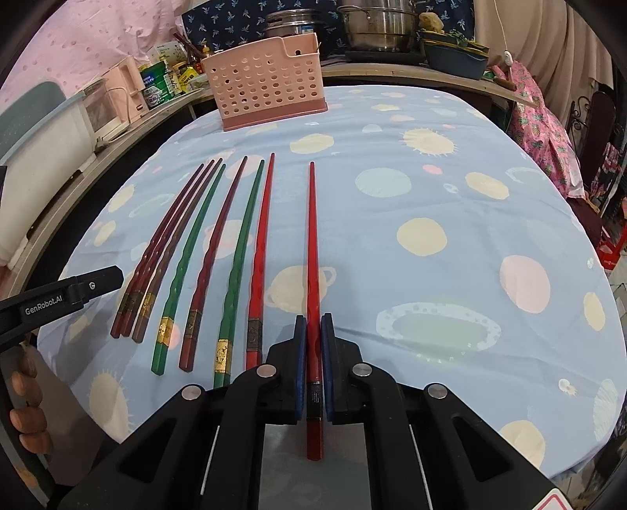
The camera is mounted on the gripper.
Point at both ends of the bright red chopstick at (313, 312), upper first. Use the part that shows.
(312, 161) and (315, 460)
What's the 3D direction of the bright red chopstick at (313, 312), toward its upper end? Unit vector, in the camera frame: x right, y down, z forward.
[-0.01, -0.72, 0.69]
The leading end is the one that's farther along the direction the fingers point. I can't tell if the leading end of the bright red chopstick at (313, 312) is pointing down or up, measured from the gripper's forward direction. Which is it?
Up.
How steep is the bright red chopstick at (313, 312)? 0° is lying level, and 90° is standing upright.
4 degrees.
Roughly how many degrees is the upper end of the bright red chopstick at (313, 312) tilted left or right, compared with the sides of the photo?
1 degree left.
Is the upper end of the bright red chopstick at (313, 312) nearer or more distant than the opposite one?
More distant.
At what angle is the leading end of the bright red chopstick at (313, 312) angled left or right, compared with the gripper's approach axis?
1 degree left.
